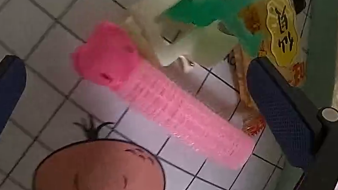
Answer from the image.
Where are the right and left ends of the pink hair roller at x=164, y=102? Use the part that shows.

x=246, y=160 and x=86, y=37

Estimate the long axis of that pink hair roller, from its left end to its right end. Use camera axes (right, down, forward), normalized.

x=0.71, y=0.59, z=0.38

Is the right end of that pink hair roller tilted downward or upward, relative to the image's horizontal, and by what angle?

Down by 38 degrees

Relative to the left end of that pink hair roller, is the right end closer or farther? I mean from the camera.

Farther

